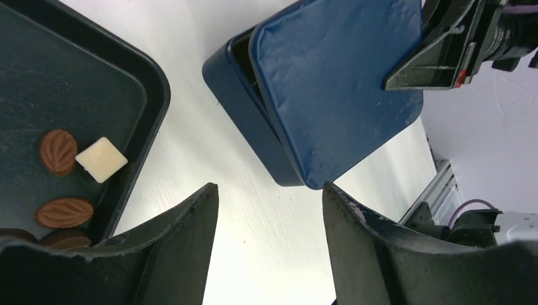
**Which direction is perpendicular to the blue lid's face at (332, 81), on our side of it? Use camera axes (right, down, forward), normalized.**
(0.44, 0.36, -0.82)

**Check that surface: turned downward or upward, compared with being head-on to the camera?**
Down.

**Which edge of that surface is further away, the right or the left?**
Right.

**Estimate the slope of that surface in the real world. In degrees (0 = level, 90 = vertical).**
31 degrees.

